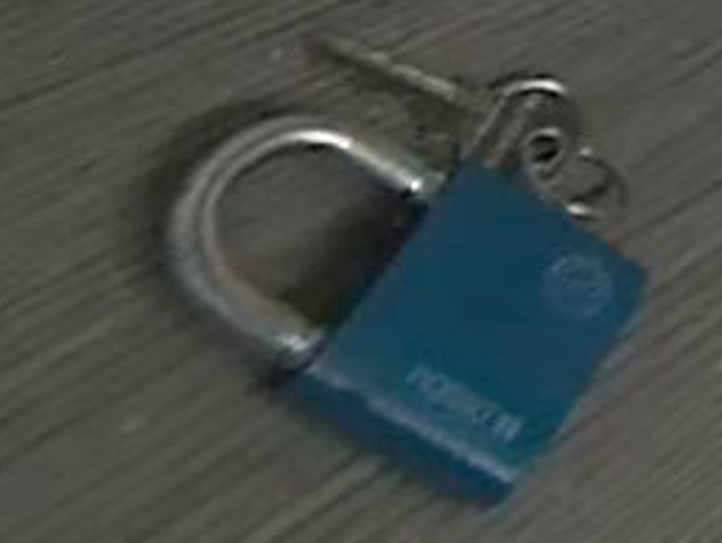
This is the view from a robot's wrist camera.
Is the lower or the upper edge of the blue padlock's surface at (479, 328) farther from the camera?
The upper edge.

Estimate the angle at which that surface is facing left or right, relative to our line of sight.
24 deg right.

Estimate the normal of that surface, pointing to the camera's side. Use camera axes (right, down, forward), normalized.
(0.37, -0.31, -0.88)

